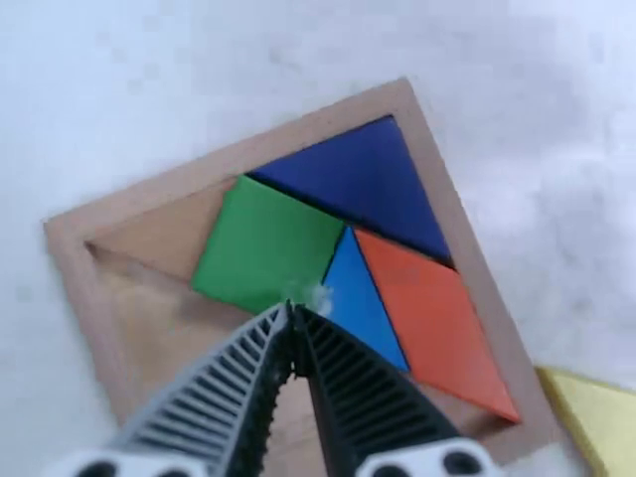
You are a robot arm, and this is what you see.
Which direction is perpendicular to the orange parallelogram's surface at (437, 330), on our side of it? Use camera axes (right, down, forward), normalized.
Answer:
x=0.08, y=-0.08, z=-0.99
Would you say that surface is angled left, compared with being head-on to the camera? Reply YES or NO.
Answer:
NO
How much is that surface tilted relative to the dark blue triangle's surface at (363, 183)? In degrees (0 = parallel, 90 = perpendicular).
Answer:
1°
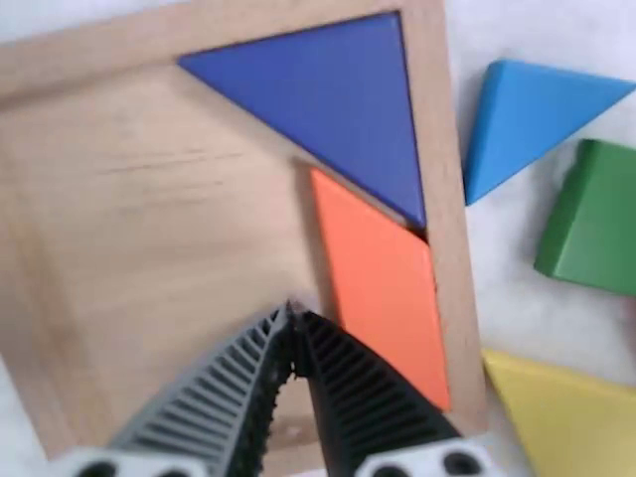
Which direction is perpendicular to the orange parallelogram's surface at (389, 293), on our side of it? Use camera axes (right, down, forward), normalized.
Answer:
x=0.09, y=0.26, z=-0.96
